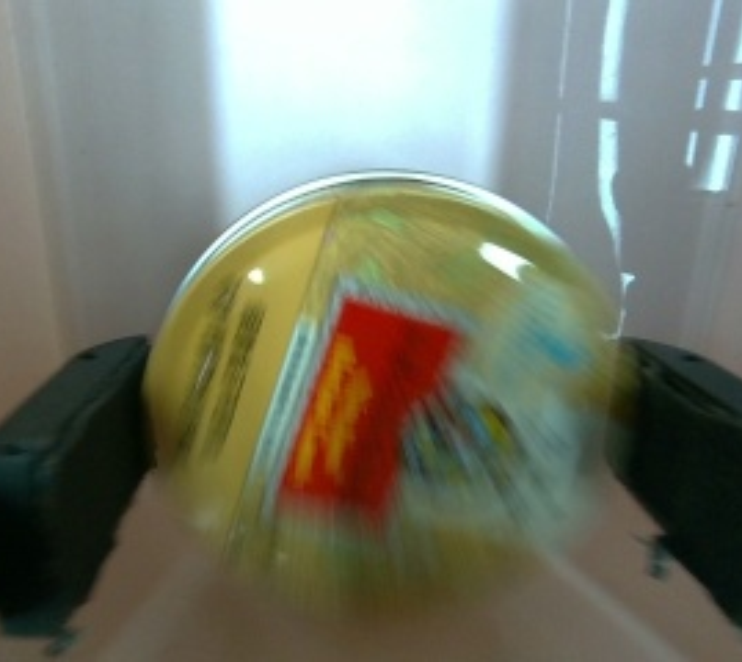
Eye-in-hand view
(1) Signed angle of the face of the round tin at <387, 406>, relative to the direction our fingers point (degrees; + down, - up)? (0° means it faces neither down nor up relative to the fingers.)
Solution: -3
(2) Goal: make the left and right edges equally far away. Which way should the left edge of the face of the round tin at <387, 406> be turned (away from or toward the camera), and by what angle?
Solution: Turn it away from the camera by 5°.
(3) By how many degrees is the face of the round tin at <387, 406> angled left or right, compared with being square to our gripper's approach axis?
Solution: Left by 1°.
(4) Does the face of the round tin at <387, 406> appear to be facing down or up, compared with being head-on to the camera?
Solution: Down.
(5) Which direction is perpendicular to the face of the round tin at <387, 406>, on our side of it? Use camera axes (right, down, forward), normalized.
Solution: x=0.05, y=0.27, z=-0.96
